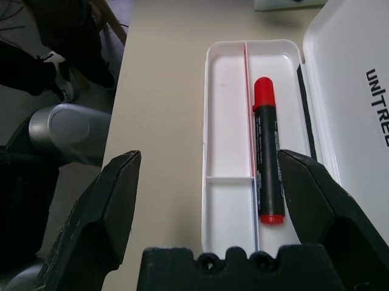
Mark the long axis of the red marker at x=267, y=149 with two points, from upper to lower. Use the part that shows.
x=264, y=77 and x=271, y=223

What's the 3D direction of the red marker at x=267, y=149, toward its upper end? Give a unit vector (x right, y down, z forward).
(0.08, -0.91, 0.41)

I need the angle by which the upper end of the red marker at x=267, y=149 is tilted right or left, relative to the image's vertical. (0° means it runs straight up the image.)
3 deg left.

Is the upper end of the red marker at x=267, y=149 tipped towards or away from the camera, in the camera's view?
Away.

